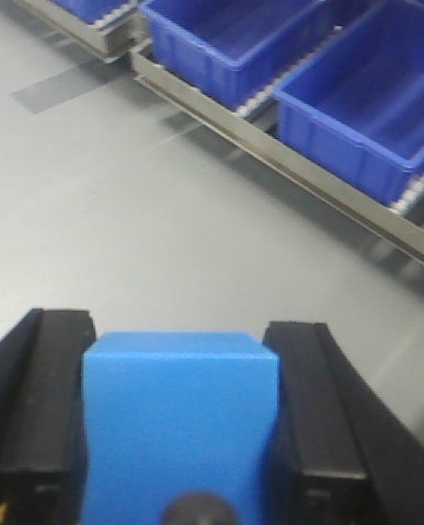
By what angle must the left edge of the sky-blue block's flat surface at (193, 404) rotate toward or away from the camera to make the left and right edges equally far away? Turn it away from the camera by 4 degrees
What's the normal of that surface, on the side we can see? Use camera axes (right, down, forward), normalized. [0.11, -0.01, -0.99]
